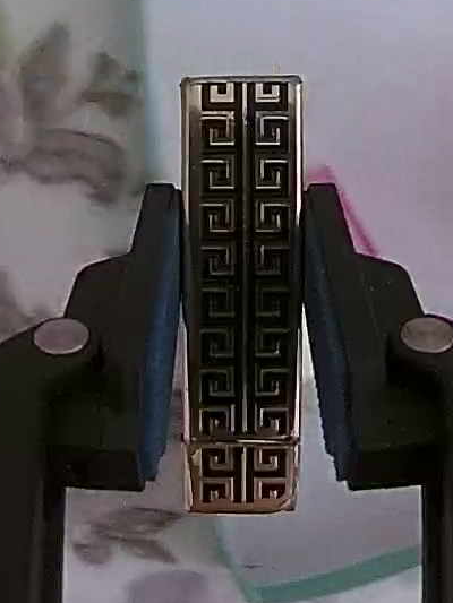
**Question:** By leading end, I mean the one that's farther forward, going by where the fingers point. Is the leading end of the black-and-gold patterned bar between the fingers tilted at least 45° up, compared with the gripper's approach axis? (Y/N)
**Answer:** Y

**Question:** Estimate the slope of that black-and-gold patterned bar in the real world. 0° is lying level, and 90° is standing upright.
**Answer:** 15°

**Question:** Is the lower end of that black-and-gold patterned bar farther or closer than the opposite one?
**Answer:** Farther

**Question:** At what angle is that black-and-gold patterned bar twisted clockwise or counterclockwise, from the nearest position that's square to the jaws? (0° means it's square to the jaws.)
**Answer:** 0°

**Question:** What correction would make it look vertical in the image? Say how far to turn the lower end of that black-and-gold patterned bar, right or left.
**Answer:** 0°

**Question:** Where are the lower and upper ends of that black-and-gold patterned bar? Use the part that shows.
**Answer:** 241,514 and 243,76

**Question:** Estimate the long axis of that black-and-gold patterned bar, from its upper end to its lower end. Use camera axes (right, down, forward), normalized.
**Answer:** (0.00, 0.97, 0.25)

